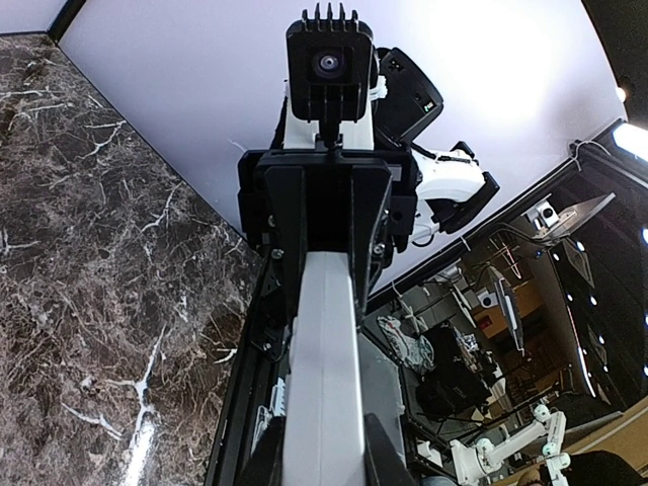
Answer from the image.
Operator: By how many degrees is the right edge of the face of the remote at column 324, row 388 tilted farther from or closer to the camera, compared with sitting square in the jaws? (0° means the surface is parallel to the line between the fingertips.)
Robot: 2 degrees farther from the camera
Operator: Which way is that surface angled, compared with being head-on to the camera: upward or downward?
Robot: Upward
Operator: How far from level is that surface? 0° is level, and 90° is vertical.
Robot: 49 degrees
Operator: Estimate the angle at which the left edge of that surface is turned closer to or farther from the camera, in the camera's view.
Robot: 2 degrees closer to the camera
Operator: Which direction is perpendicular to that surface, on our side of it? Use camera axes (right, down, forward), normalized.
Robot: [0.02, -0.88, -0.47]
